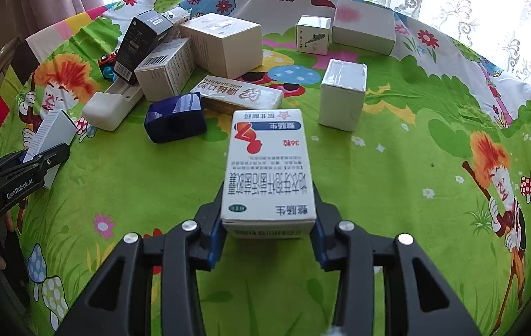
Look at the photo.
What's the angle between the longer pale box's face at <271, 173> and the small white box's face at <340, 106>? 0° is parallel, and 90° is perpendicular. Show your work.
Normal (right, down, forward): [-0.05, -0.48, -0.88]
Other normal: [-0.35, 0.77, -0.53]
Result: 83°
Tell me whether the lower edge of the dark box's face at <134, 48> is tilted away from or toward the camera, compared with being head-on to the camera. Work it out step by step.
Normal (right, down, forward): [0.02, 0.81, -0.59]
Result: away from the camera
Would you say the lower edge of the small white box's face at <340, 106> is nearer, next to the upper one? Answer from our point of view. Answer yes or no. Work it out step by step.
Normal (right, down, forward): [-0.35, 0.77, -0.53]
Result: no
